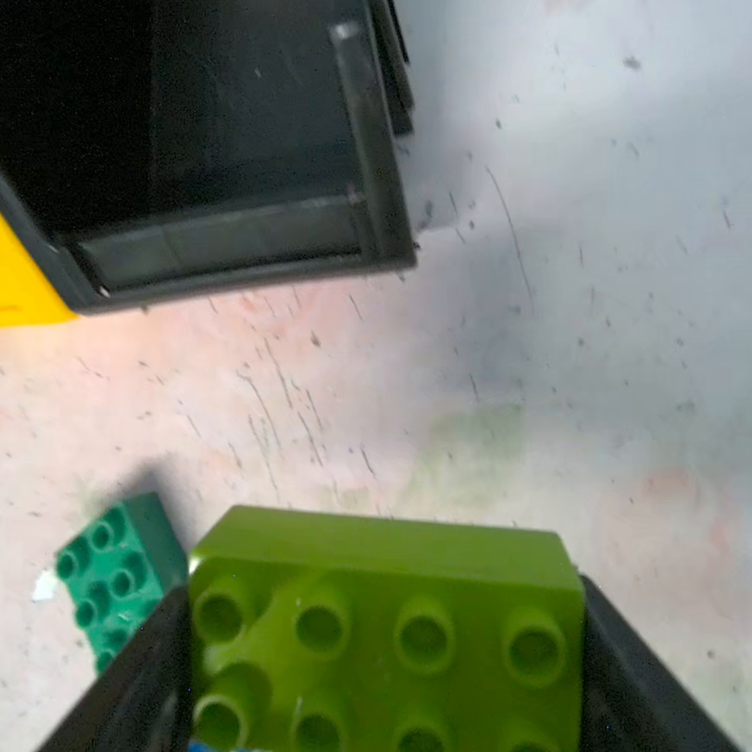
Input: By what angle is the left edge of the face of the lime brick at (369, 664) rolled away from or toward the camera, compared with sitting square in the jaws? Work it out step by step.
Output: Normal (right, down, forward): x=-0.07, y=0.12, z=-0.99
Line between the fingertips: x=1.00, y=0.00, z=0.02
Result: Away by 5 degrees
